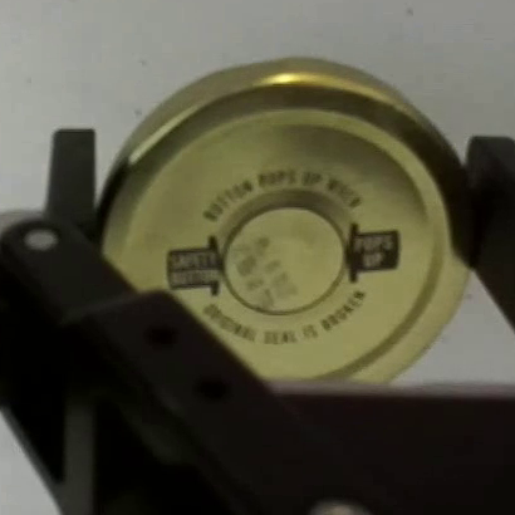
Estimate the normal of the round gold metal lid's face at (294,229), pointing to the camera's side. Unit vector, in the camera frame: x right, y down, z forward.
[0.11, 0.48, -0.87]
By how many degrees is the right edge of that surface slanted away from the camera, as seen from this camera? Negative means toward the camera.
10
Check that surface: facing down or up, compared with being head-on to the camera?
down
